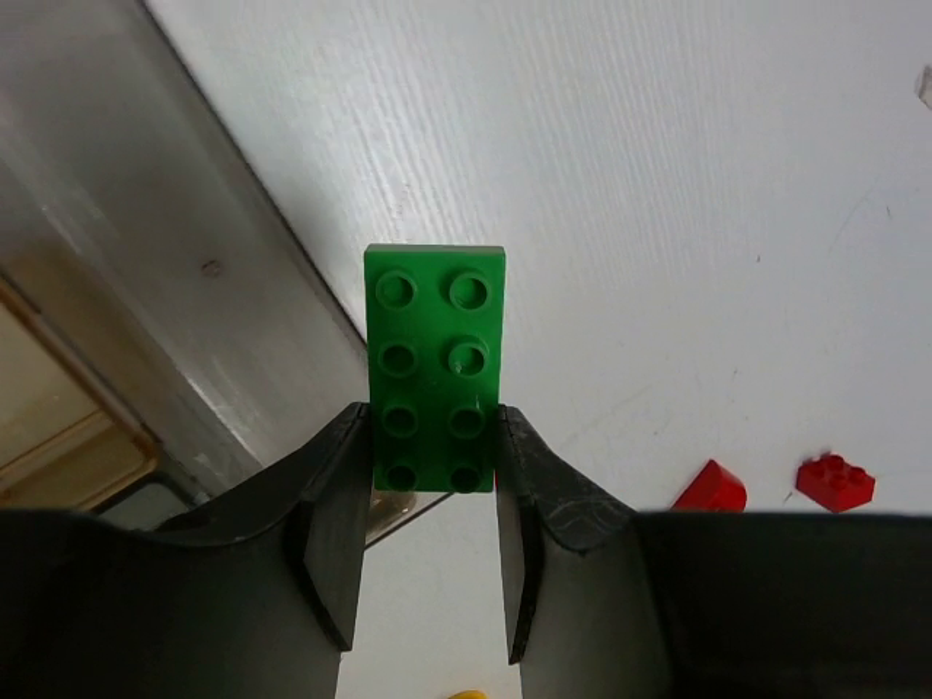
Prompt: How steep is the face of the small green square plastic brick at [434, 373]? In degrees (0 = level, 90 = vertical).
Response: 17 deg

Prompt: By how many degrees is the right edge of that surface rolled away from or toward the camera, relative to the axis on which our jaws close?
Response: Away by 1 deg

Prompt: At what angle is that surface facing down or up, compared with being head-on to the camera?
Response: Down by 24 deg

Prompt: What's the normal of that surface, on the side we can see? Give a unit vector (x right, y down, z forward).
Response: (0.02, 0.36, -0.93)

